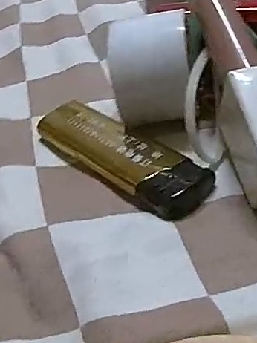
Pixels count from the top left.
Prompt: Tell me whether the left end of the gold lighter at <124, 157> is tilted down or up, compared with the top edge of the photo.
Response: Up

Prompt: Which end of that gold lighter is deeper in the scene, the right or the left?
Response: Left

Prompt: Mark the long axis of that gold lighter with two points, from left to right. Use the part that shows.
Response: <46, 110> and <203, 205>

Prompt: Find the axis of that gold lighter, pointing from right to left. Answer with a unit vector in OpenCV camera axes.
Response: x=-0.66, y=-0.42, z=0.62

